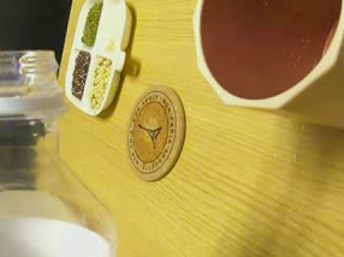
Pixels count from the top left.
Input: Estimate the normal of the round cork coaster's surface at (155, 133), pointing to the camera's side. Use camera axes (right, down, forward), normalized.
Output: (-0.76, -0.17, -0.63)
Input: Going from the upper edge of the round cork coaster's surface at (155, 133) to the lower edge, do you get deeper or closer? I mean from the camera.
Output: Closer
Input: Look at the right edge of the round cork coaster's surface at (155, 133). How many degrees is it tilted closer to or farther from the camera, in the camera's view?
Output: 53° closer to the camera
